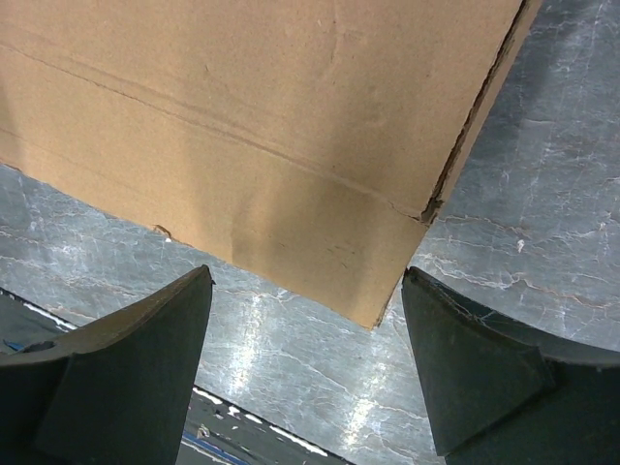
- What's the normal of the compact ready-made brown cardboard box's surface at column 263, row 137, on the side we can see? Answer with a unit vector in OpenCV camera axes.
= (-0.33, 0.39, -0.86)
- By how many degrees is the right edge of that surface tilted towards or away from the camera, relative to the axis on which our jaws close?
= 19° towards
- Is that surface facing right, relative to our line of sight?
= no
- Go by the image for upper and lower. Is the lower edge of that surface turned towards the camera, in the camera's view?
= no
